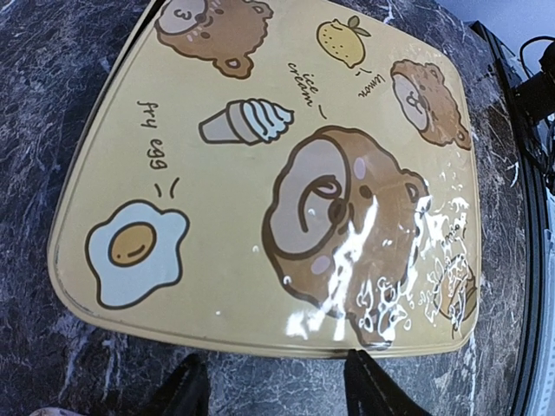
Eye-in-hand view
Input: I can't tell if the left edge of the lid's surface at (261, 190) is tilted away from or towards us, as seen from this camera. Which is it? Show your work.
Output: Normal (right, down, forward): (0.36, -0.26, -0.90)
Result: towards us
